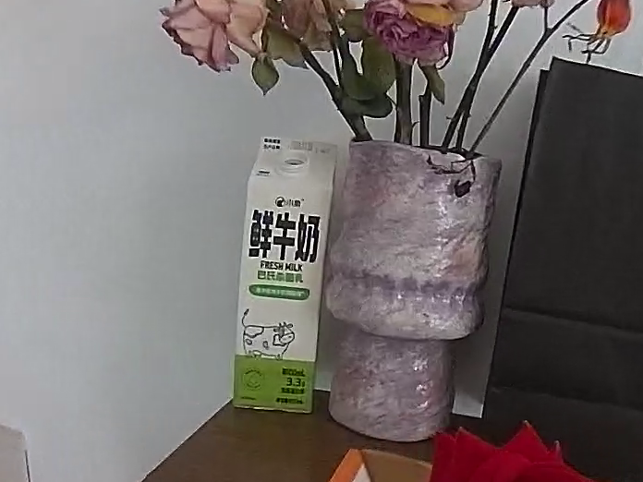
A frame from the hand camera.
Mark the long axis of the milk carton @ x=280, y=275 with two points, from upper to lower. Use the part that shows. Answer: x=294, y=139 and x=273, y=412
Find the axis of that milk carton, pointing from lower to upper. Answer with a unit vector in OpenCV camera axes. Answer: x=0.09, y=-0.99, z=-0.12
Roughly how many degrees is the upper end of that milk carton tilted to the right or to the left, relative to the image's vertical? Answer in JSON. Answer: {"direction": "right", "degrees": 4}
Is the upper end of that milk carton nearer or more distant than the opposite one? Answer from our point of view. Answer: nearer
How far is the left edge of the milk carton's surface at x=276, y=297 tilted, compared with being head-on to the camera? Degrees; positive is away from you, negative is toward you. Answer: 7
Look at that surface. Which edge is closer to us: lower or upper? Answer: upper
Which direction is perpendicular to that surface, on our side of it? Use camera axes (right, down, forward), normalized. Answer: x=-0.06, y=0.13, z=-0.99
